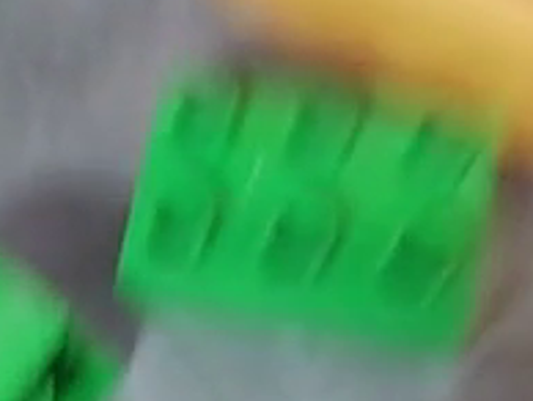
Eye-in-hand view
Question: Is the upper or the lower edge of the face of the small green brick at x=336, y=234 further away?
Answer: the upper edge

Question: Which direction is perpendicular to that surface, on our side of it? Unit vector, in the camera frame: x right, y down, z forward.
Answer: (-0.15, -0.32, -0.94)

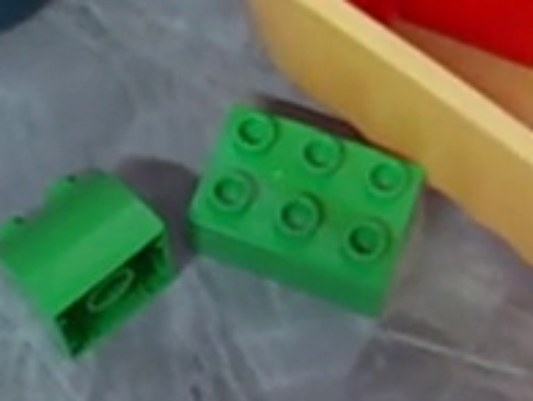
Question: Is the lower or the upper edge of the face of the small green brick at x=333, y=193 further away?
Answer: the upper edge

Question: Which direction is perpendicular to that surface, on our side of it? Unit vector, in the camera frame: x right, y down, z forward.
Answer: (-0.02, -0.40, -0.92)

